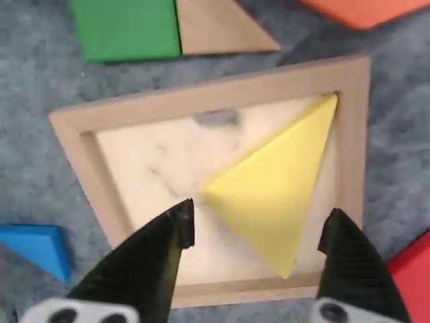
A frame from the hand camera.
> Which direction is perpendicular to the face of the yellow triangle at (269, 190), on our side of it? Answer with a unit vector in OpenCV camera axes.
(-0.08, 0.46, -0.89)
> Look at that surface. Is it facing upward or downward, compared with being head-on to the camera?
Downward
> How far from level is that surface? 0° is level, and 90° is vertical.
1°
